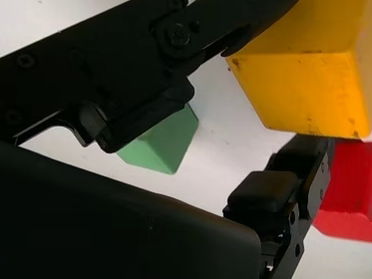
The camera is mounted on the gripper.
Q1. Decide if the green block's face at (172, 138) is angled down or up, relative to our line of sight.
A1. Down.

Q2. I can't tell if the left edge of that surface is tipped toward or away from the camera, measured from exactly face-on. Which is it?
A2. Toward the camera.

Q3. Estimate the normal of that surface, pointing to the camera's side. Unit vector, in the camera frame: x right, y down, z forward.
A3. (0.86, 0.13, -0.49)

